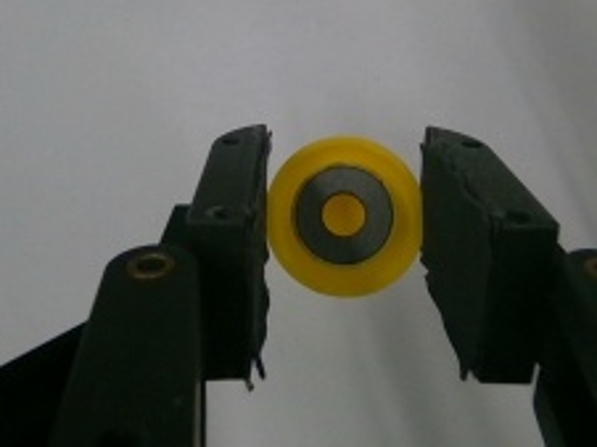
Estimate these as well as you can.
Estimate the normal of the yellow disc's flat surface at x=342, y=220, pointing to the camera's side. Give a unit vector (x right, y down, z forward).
x=-0.12, y=0.08, z=-0.99
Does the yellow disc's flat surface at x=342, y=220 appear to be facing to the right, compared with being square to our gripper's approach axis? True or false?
False
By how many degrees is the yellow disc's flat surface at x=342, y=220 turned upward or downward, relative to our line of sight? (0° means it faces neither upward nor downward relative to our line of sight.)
4 degrees downward
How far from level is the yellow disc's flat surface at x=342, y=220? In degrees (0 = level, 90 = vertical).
14 degrees
